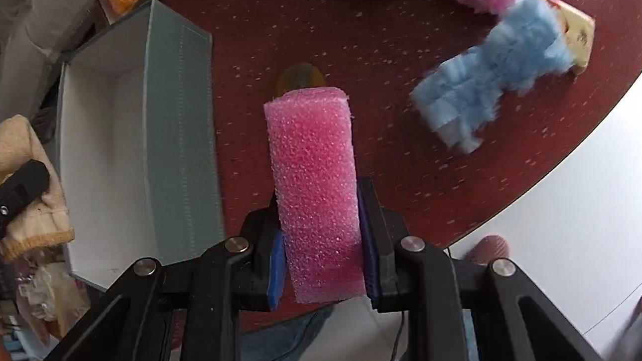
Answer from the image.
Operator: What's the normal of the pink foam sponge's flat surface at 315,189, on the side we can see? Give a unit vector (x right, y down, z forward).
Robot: (-0.02, 0.25, -0.97)
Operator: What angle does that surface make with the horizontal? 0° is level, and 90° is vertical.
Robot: 21°
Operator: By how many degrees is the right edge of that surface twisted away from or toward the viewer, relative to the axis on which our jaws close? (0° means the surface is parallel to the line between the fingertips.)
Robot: Toward the viewer by 1°
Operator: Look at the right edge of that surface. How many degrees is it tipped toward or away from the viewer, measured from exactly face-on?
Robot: Toward the viewer by 2°
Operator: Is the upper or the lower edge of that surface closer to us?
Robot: The upper edge
